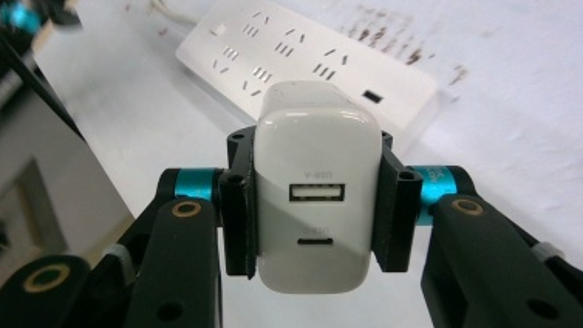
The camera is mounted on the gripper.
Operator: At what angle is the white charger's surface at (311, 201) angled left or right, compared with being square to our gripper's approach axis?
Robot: 0°
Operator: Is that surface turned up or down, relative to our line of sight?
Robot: Down
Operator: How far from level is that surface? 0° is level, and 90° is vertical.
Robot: 45°
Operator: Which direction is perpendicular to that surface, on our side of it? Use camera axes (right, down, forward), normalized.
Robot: [0.05, 0.31, -0.95]
